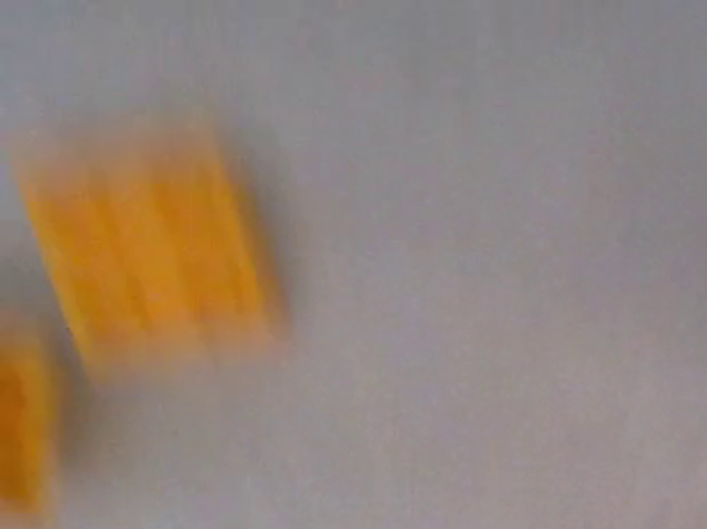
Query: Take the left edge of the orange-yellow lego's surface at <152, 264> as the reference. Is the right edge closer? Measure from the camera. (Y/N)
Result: Y
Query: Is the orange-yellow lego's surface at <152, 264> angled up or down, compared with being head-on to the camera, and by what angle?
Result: Down by 2 degrees
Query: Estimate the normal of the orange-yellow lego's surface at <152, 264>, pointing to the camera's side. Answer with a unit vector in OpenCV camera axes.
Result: x=-0.26, y=0.02, z=-0.97
